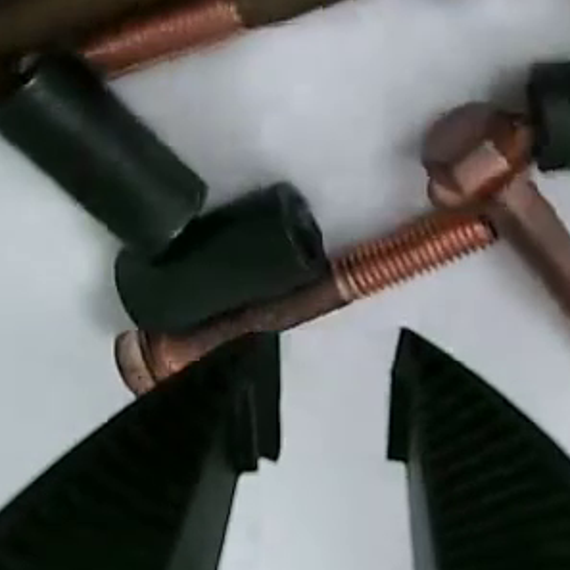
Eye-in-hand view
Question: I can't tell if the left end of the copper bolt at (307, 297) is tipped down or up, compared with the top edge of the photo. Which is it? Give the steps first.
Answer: Ends: left (122, 377); right (489, 219)
Result: Down

